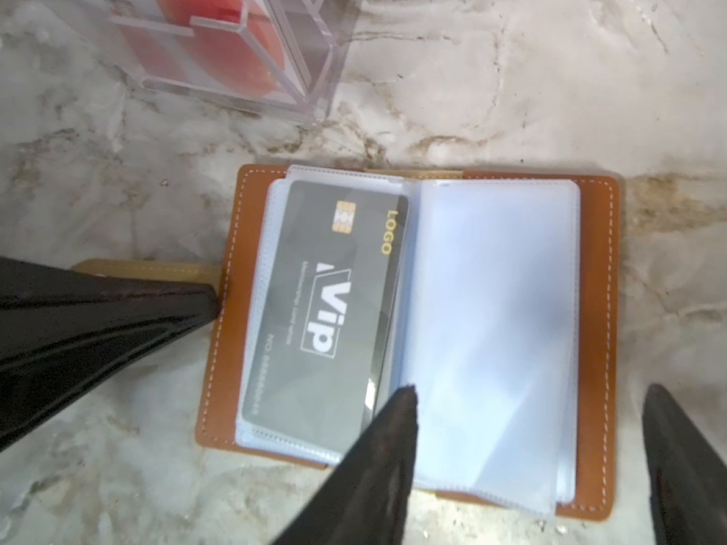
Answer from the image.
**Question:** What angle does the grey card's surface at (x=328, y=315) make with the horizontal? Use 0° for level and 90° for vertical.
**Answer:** 1 degree

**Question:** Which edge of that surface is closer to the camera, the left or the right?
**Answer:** right

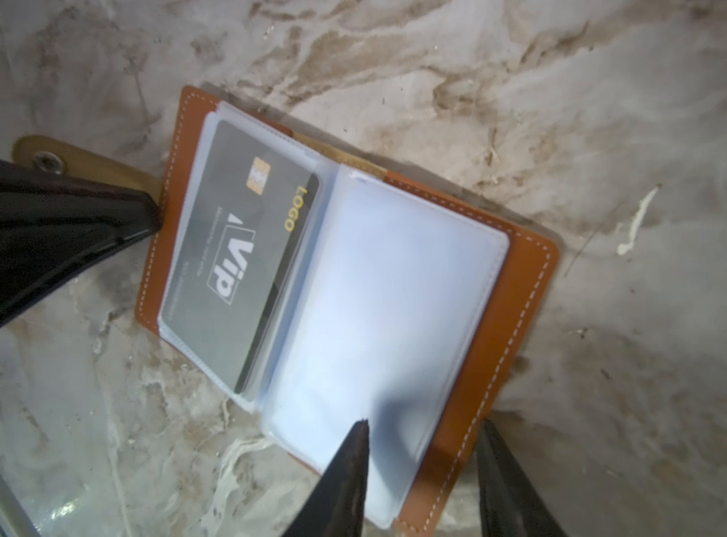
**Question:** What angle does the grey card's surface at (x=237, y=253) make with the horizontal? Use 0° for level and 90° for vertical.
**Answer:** 3 degrees

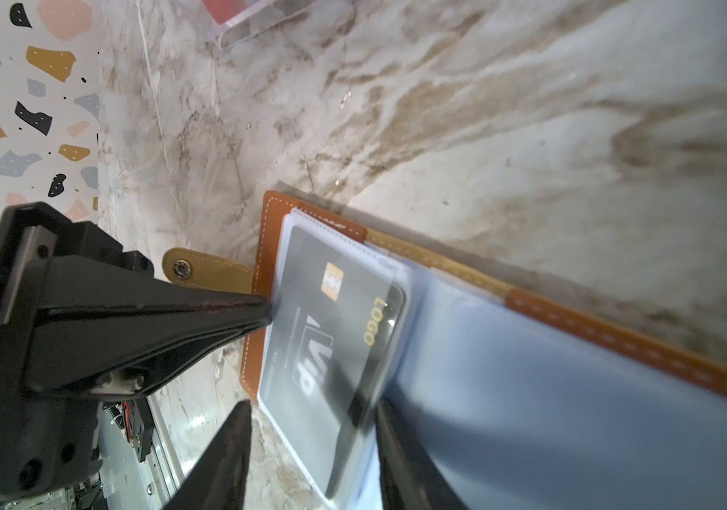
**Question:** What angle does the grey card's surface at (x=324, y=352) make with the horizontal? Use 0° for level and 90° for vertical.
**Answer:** 2 degrees

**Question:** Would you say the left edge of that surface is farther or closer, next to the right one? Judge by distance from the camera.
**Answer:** farther

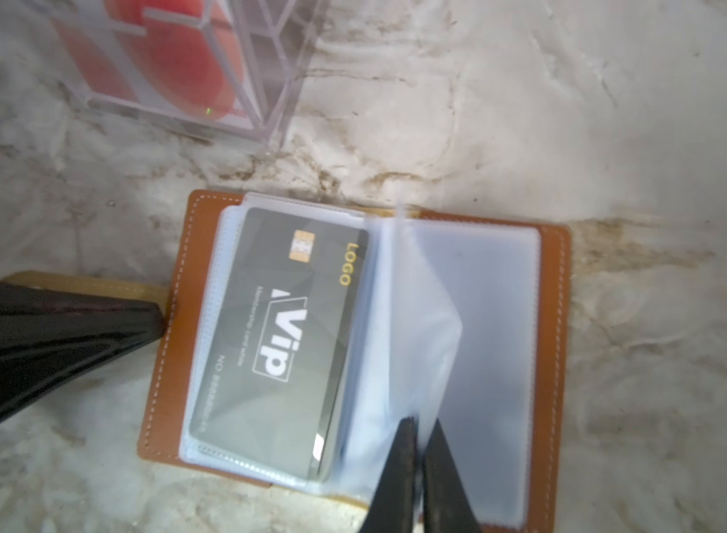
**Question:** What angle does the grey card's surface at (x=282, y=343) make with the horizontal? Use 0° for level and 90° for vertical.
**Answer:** 1 degree

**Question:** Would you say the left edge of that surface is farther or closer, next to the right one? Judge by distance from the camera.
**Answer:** farther

